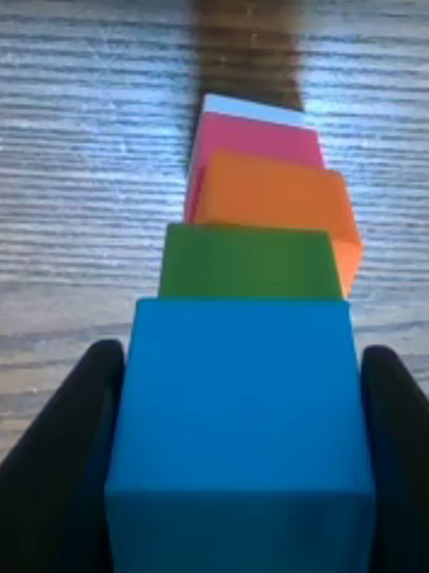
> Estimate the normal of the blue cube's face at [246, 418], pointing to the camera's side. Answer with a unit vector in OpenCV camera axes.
(0.04, -0.68, -0.74)
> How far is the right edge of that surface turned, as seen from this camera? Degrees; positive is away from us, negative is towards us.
4
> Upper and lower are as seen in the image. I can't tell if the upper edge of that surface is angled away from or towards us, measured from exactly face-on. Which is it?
Away
